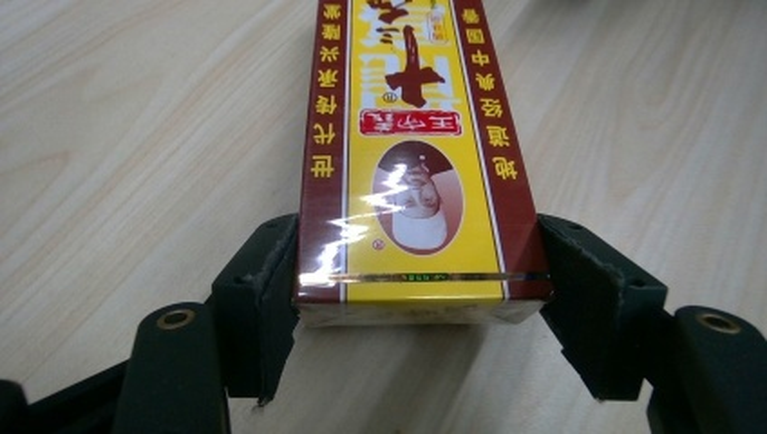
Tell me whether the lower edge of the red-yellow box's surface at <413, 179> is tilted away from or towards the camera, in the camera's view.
towards
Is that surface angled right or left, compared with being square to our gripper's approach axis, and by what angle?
5° right
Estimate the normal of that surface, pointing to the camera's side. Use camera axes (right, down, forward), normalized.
x=0.06, y=-0.45, z=-0.89
